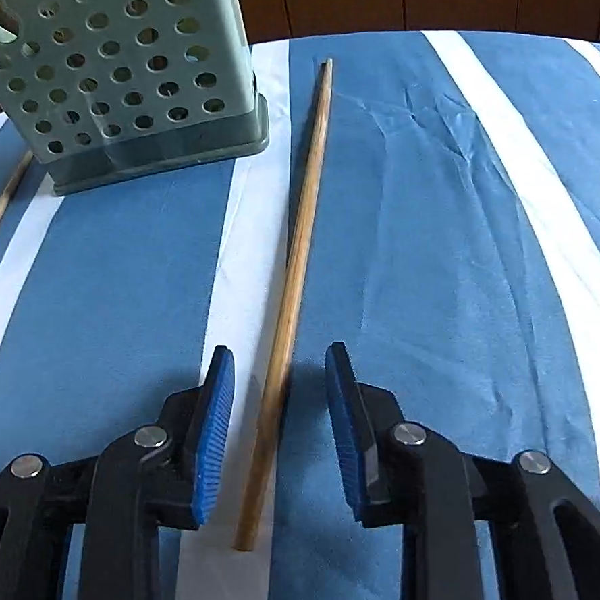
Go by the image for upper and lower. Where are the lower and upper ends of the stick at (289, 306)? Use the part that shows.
(243, 551) and (331, 59)
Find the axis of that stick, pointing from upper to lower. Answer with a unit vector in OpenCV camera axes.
x=-0.14, y=0.86, z=-0.50
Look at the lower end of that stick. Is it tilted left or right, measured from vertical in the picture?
Left
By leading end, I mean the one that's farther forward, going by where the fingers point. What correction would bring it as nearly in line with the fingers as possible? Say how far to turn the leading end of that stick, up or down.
Turn it 39 degrees down
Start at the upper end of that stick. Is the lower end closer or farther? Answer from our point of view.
Closer
